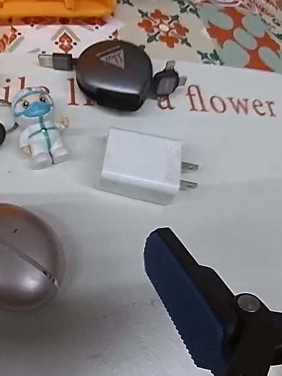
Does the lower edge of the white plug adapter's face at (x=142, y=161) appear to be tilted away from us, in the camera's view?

No

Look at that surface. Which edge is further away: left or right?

The right edge

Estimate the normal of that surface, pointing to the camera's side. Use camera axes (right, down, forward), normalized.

x=0.24, y=-0.38, z=-0.89

